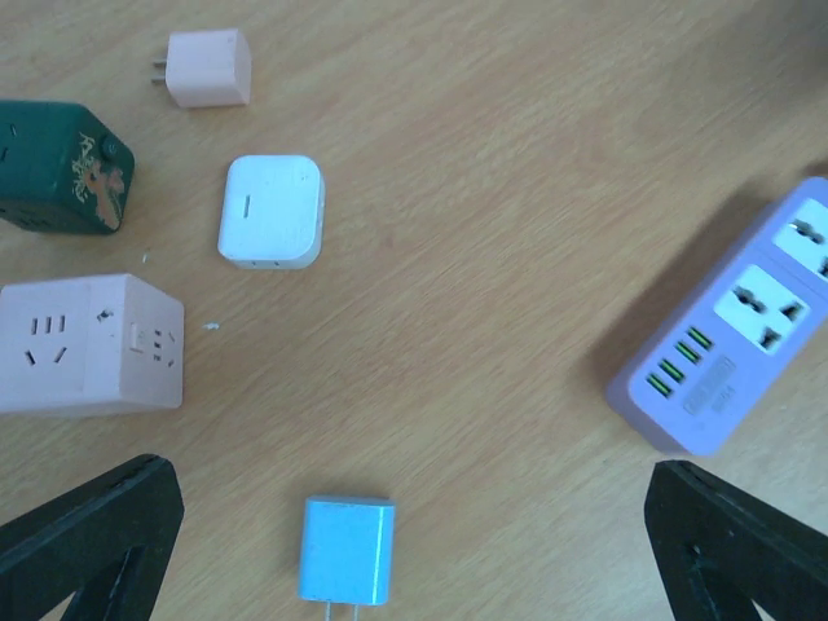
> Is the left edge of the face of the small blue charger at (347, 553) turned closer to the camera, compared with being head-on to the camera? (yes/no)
No.
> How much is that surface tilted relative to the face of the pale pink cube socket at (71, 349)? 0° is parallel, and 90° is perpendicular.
3°.
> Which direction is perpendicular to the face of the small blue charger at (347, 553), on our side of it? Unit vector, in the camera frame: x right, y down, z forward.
[-0.07, -0.26, -0.96]
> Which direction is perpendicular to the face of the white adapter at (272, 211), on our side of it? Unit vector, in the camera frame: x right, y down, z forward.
[-0.05, -0.25, -0.97]
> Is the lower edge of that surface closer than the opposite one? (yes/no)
Yes.
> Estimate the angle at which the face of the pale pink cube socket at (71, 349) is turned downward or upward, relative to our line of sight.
13° up.
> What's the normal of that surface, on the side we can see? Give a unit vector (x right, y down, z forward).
[-0.03, -0.24, -0.97]
